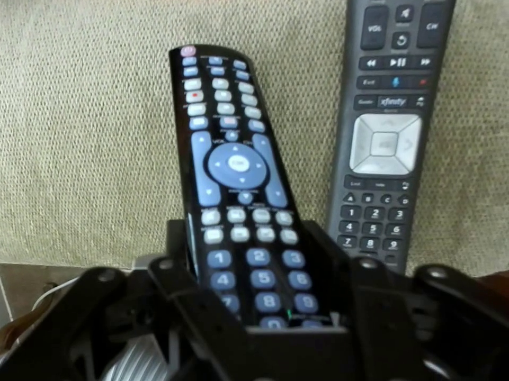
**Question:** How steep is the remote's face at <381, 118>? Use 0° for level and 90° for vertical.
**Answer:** 1 degree

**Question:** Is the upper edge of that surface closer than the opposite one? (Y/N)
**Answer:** Y

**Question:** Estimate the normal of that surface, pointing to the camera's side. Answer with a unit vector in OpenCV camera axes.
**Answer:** [-0.06, 0.31, -0.95]

